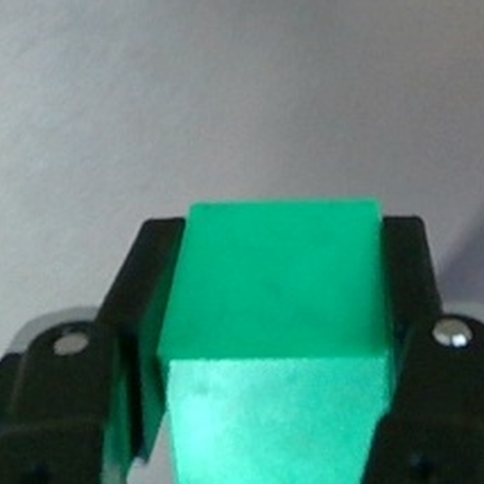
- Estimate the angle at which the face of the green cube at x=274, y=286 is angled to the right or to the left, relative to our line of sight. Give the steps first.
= Normal (right, down, forward): (-0.09, -0.75, -0.65)
Result: 6° to the left.
